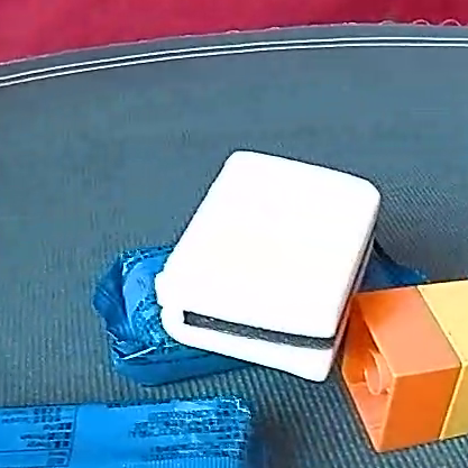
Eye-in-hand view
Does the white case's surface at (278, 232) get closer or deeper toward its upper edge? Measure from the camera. deeper
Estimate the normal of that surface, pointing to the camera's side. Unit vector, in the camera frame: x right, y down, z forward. (0.04, -0.75, -0.66)
